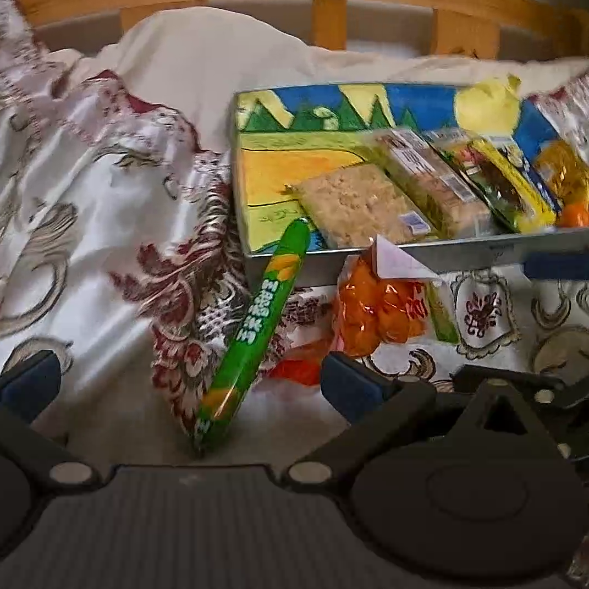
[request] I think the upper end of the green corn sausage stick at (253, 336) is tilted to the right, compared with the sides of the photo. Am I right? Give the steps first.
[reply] Ends: upper (303, 219); lower (198, 450)
Result: Yes.
